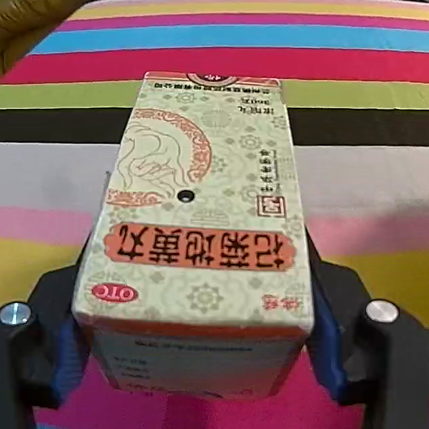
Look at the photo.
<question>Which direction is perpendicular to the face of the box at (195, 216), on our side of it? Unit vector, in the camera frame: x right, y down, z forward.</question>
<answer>(0.05, -0.65, -0.76)</answer>
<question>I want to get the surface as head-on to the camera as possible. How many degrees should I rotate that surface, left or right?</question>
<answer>Turn it 1 degree left.</answer>
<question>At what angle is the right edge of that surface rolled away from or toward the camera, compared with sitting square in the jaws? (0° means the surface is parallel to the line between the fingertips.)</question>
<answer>1 degree away from the camera.</answer>
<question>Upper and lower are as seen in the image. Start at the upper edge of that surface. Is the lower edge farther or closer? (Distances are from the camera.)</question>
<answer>Closer.</answer>
